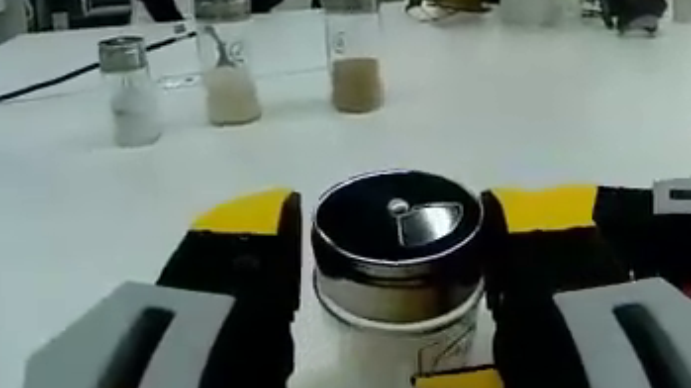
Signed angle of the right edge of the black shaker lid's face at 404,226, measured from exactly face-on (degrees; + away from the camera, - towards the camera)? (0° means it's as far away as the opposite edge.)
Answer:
-3
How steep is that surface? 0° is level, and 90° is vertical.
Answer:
4°
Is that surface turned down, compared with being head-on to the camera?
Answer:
nope
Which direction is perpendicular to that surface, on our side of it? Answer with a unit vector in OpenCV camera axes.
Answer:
[-0.09, -0.80, -0.59]
